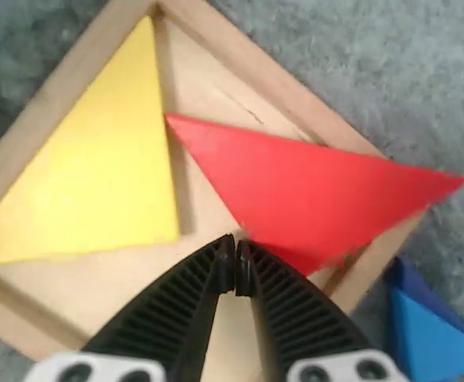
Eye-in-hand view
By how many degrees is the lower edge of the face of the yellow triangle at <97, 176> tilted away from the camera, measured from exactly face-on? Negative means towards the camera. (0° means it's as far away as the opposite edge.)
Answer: 3
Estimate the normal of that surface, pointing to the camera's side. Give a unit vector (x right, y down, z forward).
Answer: (0.01, 0.09, -1.00)
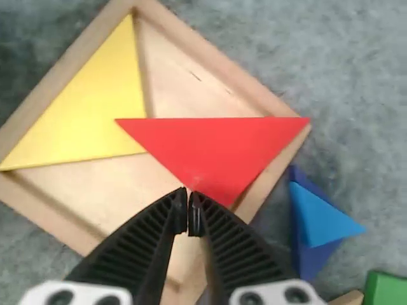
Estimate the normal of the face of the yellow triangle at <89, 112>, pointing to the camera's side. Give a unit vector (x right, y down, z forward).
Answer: (0.12, -0.04, -0.99)
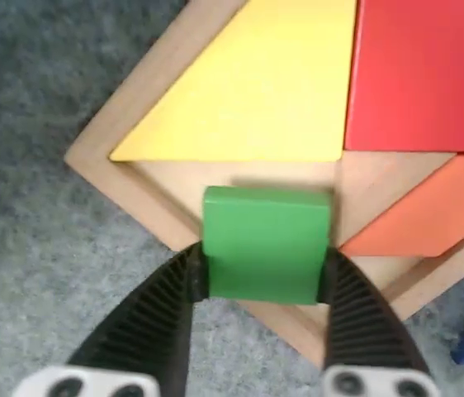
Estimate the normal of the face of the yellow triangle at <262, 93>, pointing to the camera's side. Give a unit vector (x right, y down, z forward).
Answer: (-0.07, 0.36, -0.93)
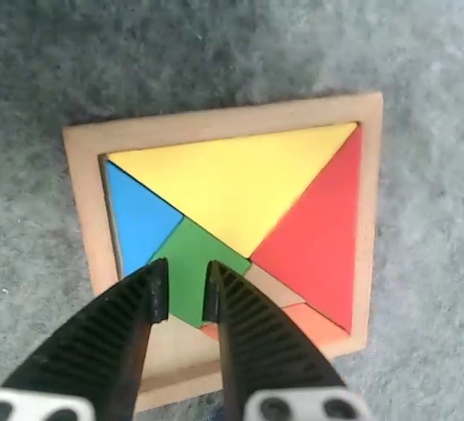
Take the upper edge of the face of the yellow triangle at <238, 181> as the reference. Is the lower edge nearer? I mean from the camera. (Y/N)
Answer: N
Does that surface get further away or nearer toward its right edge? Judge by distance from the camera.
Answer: further away
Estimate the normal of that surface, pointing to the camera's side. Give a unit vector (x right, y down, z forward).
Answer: (0.32, 0.28, -0.91)
